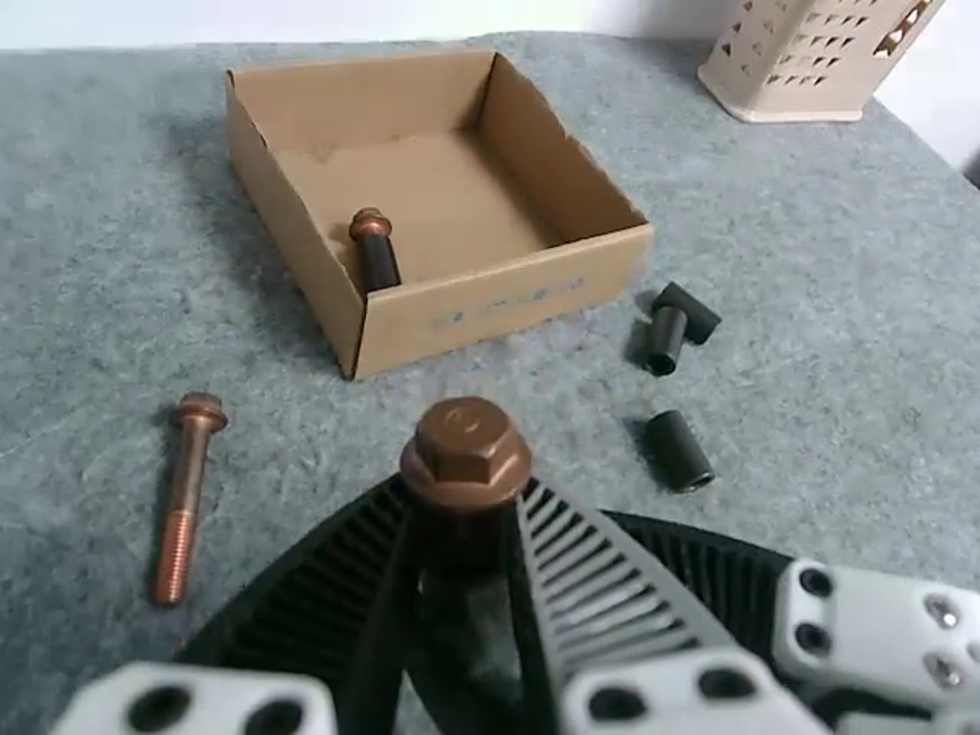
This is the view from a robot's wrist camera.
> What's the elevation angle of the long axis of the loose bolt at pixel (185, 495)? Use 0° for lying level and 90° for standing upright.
6°
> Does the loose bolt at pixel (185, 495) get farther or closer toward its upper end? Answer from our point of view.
Farther
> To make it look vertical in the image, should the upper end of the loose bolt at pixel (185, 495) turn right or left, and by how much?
Turn it left by 10°
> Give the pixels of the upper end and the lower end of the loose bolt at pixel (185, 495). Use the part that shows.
(203, 392) and (166, 605)
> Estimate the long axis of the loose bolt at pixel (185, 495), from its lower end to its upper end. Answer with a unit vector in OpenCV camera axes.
[-0.05, -0.87, 0.49]
